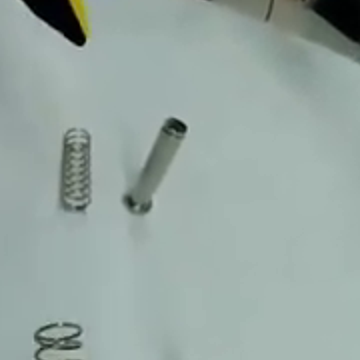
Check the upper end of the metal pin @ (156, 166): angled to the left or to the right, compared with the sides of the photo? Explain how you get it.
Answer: Ends: upper (178, 119); lower (133, 213)
Result: to the right
